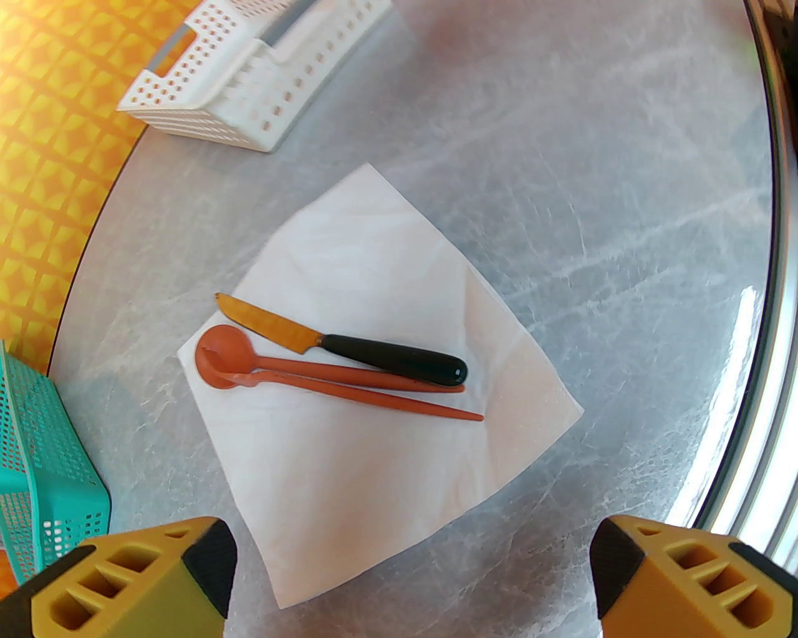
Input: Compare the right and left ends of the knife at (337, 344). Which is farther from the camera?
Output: left
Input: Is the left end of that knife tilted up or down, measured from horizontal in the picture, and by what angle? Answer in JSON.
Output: {"direction": "up", "degrees": 15}
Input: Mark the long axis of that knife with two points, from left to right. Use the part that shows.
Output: (211, 310) and (466, 378)
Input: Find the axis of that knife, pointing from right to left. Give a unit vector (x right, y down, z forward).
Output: (-0.84, -0.17, 0.52)
